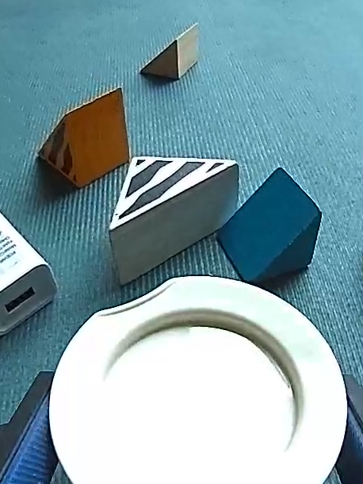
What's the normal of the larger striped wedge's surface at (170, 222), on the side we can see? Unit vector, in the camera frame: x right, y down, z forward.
[0.60, 0.54, -0.59]
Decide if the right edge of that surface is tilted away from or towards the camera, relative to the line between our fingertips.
away
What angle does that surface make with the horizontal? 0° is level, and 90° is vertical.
88 degrees
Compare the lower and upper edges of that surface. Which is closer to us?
upper
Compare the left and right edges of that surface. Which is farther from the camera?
right
